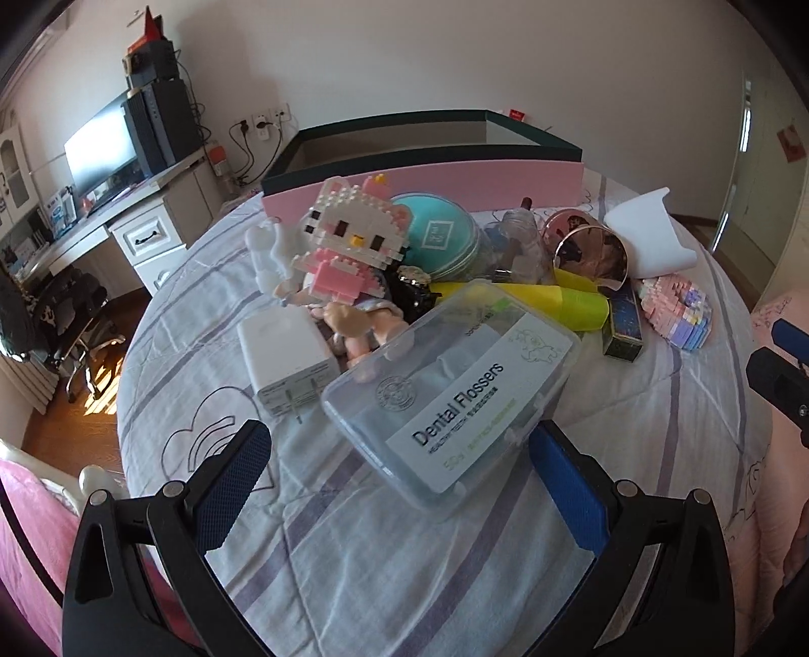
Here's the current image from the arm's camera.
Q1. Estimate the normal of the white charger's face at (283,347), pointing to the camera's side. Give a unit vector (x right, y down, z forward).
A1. [-0.02, -0.70, -0.71]

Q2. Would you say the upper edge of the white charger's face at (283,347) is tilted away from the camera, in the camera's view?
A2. Yes.

